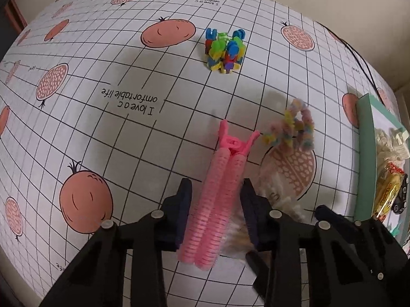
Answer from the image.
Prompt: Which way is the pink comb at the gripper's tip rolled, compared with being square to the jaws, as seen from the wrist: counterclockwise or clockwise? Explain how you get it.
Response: Ends: upper 241,124; lower 191,265
Axis, lower to upper (right, down, forward): [0.34, -0.92, 0.21]
Fingers: [0.04, -0.34, 0.94]
Result: clockwise

